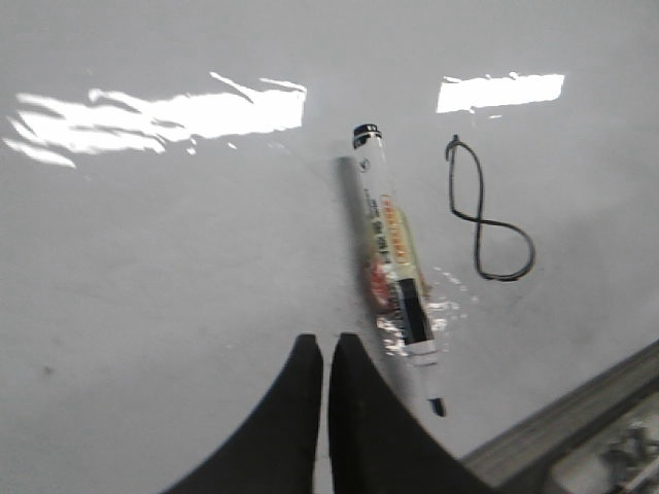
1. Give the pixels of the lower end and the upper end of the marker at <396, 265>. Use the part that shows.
<436, 416> and <360, 125>
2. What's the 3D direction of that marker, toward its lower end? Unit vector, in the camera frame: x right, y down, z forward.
[0.22, 0.95, -0.22]
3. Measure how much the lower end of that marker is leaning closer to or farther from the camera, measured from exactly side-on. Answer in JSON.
{"direction": "closer", "degrees": 10}
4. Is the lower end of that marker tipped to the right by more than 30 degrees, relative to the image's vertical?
No.
